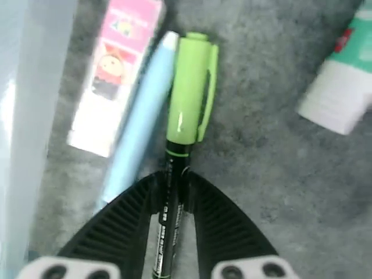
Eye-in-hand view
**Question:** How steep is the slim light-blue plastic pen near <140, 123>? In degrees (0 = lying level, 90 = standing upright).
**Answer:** 5 deg

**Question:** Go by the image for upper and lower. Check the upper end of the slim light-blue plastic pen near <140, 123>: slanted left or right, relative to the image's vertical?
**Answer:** right

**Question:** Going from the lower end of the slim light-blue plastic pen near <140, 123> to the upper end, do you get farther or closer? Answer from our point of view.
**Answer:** closer

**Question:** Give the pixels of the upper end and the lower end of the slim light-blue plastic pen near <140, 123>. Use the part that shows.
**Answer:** <174, 32> and <106, 214>

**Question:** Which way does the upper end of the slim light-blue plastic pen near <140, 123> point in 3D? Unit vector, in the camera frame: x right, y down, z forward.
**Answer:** x=0.38, y=-0.90, z=-0.23

